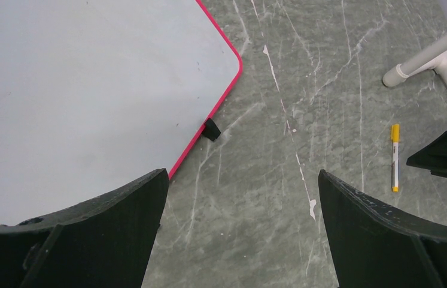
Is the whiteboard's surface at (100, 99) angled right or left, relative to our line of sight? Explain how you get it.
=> Normal (right, down, forward): (0.63, -0.01, -0.77)
Result: Right
